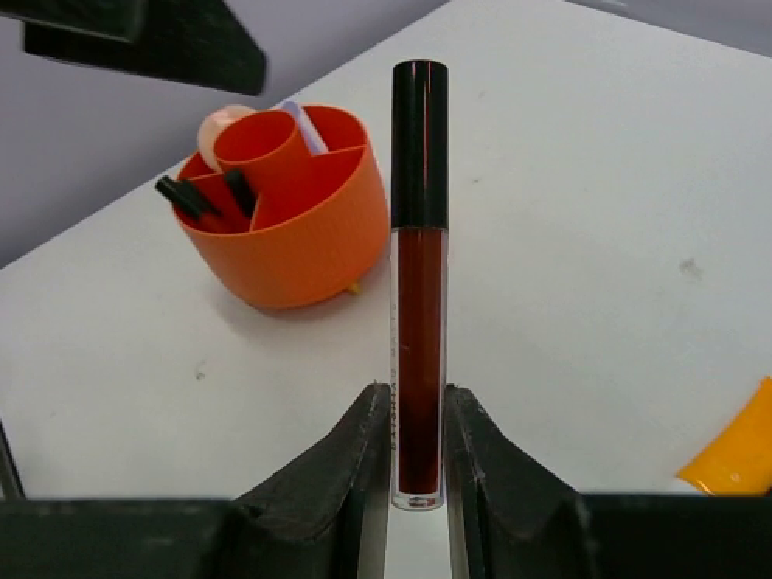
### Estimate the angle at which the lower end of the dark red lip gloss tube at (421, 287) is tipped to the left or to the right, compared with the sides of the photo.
0 degrees

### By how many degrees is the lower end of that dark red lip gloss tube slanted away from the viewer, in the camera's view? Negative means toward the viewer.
-1

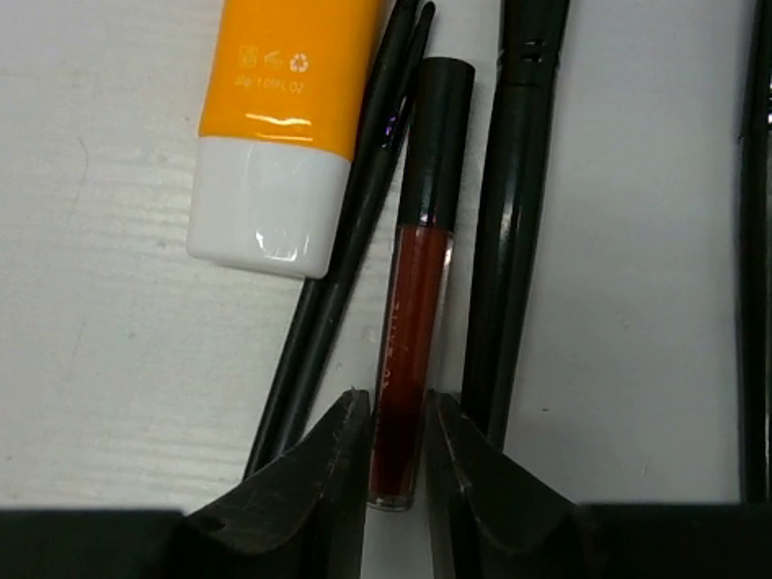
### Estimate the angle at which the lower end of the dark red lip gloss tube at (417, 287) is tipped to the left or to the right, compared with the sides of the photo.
left by 8 degrees

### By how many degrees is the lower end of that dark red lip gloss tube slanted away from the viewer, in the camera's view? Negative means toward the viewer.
-1

